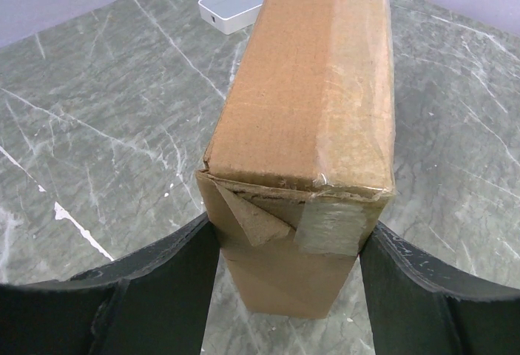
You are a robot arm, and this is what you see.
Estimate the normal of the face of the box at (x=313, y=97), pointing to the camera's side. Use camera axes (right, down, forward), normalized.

[-0.08, -0.53, -0.84]

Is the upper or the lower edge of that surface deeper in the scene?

the upper edge

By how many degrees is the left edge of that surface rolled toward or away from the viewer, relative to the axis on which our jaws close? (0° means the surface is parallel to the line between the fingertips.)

toward the viewer by 2°

